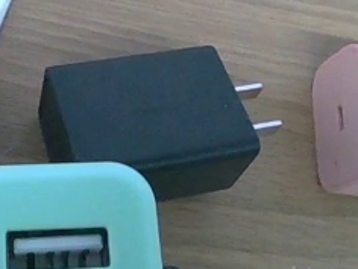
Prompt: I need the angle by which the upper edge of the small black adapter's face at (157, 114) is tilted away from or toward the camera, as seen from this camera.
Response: Away from the camera by 33°

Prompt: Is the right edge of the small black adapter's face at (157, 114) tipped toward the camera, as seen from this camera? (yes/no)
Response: No

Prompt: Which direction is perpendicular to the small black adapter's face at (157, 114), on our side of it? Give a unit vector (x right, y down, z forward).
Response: [0.30, -0.49, -0.82]

